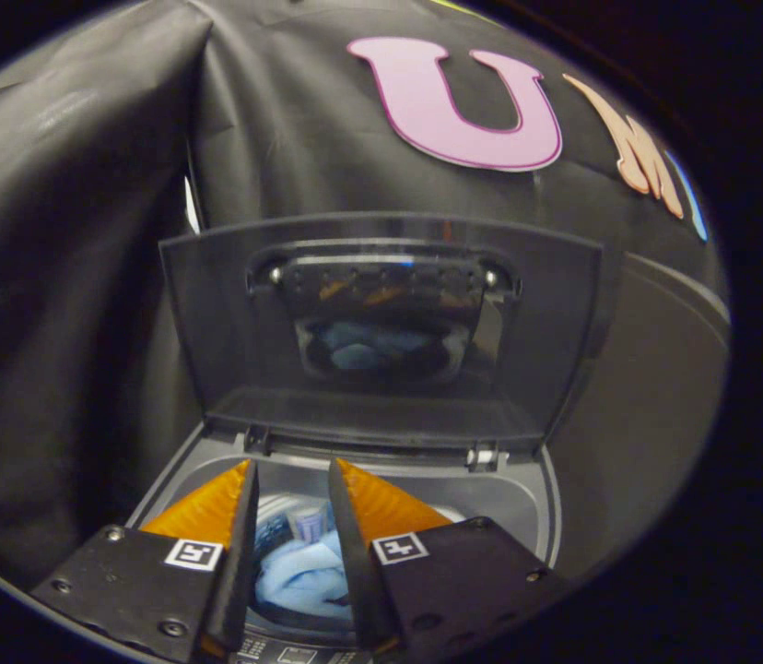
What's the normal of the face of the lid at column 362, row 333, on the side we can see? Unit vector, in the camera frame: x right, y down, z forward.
[-0.07, 0.46, -0.89]
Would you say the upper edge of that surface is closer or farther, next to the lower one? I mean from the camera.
Closer
